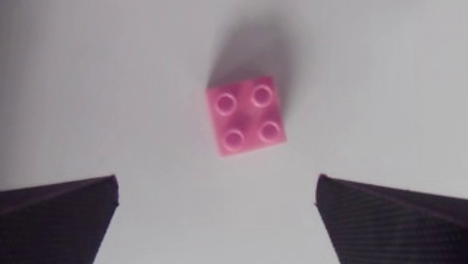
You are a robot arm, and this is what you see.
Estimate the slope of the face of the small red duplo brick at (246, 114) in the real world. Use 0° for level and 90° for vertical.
3°

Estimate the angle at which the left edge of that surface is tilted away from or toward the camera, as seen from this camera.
toward the camera by 5°

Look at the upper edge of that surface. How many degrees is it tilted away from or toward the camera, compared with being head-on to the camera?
toward the camera by 3°

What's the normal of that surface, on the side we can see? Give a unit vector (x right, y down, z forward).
[0.06, 0.10, -0.99]

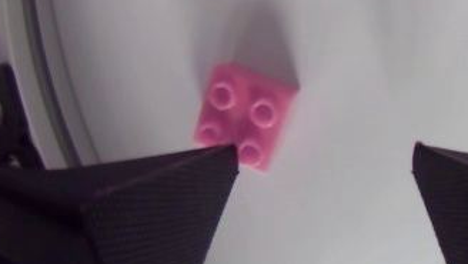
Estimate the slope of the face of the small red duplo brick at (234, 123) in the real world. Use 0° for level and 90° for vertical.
0°

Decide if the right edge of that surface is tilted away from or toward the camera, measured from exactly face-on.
toward the camera

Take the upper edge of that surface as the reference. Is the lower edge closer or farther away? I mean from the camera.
farther away

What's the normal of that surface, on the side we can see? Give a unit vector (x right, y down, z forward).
[-0.33, 0.28, -0.90]

